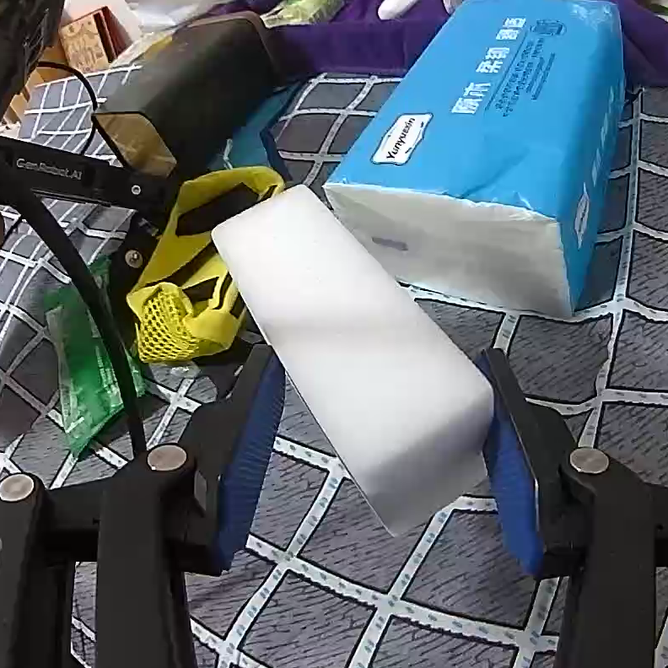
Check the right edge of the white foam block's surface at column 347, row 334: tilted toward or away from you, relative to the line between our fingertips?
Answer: Toward.
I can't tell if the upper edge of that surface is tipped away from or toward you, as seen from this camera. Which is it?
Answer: Away.
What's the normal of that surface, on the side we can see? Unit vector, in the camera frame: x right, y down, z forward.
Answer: [-0.23, -0.60, -0.77]
